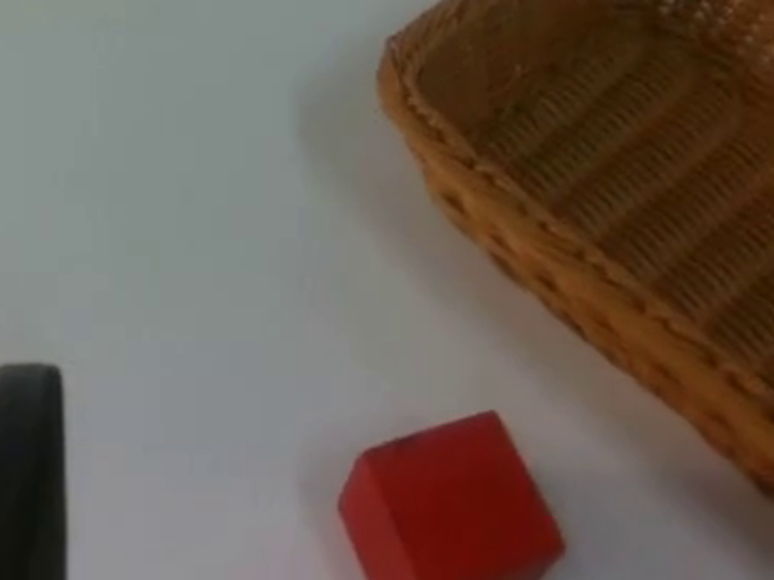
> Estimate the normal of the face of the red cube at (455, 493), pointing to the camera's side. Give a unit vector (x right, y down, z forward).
[0.21, -0.52, -0.83]
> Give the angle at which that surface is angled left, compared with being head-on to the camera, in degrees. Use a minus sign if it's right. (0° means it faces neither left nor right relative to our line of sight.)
-16
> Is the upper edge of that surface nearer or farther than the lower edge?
Farther.
